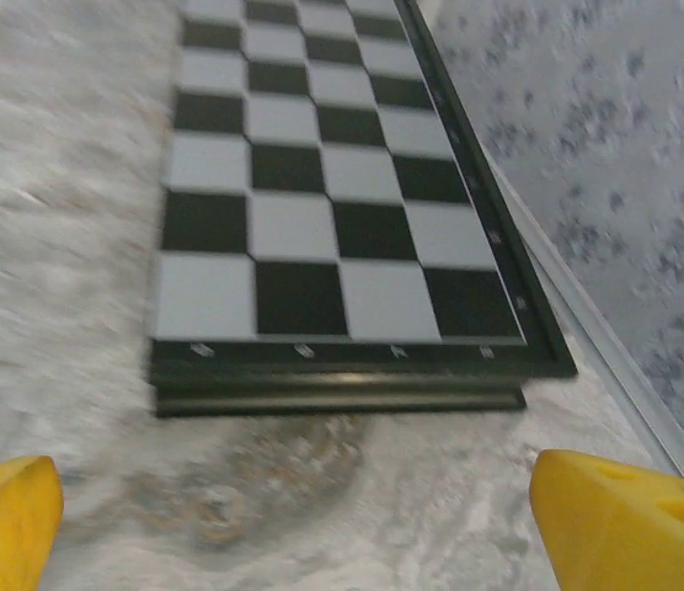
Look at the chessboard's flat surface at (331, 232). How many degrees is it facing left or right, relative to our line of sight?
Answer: right by 15°
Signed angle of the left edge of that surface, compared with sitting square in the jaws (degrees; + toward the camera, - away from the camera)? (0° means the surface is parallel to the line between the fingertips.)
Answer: 8
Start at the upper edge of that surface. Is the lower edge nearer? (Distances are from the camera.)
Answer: yes
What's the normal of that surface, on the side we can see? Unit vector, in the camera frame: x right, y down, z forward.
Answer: x=0.22, y=-0.55, z=-0.81
